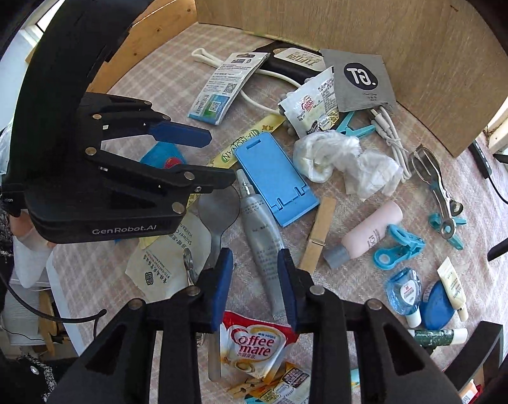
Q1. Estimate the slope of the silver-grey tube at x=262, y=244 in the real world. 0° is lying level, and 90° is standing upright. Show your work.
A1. Ends: upper x=244, y=168; lower x=281, y=318
Axis, lower to upper (right, down, forward): [-0.23, -0.95, 0.20]
Up: [-0.19, -0.26, -0.95]
Result: 6 degrees

